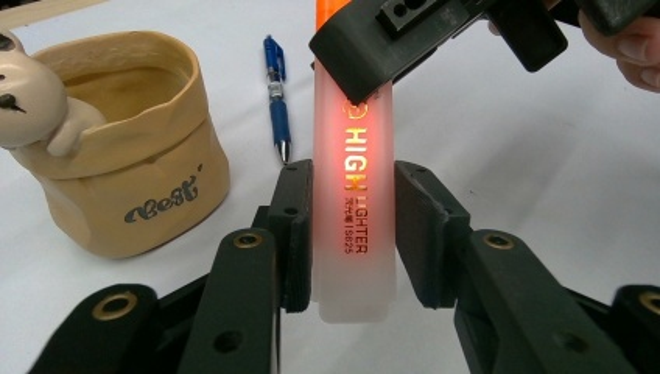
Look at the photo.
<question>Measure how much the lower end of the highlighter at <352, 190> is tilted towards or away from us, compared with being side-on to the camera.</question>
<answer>6° away</answer>
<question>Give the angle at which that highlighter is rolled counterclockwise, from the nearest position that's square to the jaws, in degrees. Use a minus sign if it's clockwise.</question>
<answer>-1</answer>
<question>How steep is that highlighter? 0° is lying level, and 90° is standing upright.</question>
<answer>43°</answer>
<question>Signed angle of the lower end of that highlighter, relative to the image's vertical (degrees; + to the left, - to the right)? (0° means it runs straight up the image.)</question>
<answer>1</answer>
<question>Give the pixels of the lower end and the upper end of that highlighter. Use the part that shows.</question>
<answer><350, 322> and <354, 59></answer>
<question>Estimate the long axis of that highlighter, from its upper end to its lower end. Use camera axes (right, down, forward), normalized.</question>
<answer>(-0.01, 1.00, 0.08)</answer>
